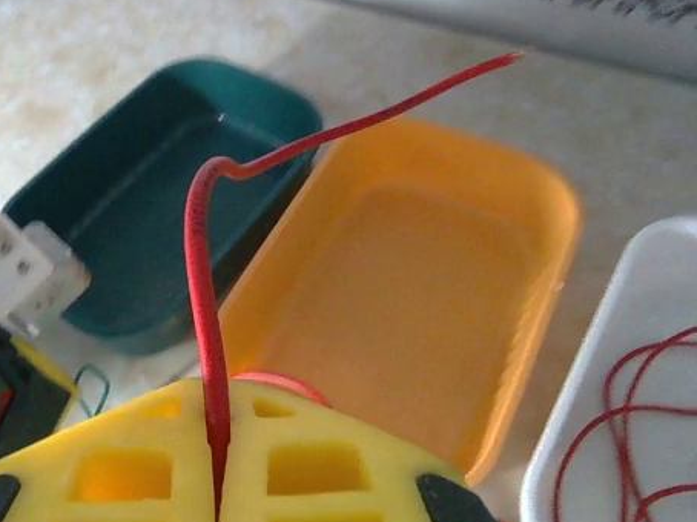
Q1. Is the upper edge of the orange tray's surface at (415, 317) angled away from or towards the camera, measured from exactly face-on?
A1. Away

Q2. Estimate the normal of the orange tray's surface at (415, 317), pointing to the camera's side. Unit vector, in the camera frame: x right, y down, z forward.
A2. (0.01, -0.51, -0.86)

